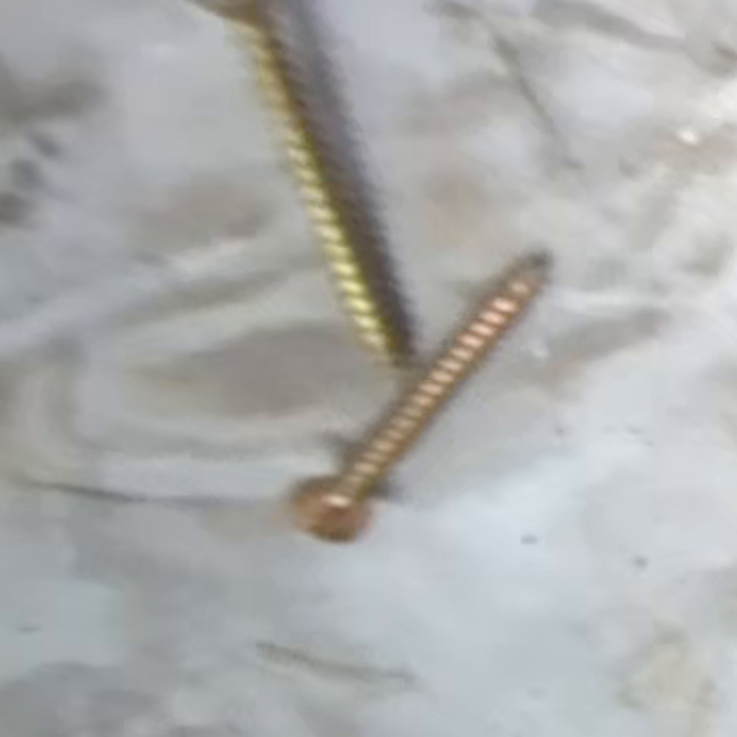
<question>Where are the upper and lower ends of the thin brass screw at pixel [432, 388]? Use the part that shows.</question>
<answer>[543, 255] and [309, 534]</answer>
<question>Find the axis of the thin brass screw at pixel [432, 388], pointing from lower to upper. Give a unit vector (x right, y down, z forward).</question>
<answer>[0.38, -0.57, -0.73]</answer>
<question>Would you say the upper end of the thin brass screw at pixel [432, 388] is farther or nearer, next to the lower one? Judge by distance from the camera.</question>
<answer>nearer</answer>
